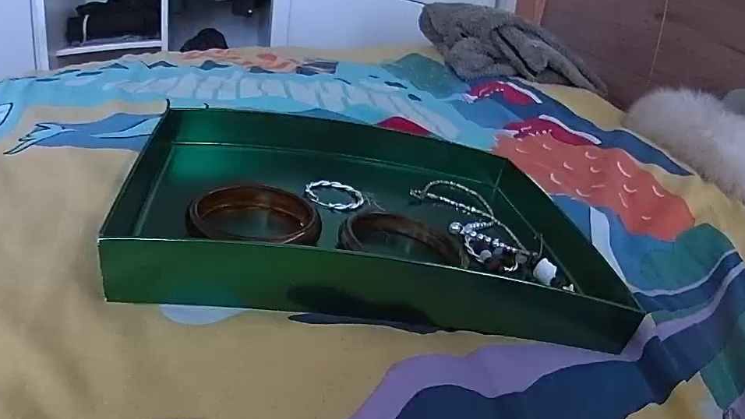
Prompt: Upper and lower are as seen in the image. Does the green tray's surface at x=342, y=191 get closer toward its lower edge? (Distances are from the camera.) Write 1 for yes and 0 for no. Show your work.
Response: Normal (right, down, forward): [0.22, -0.91, -0.35]
Result: 1

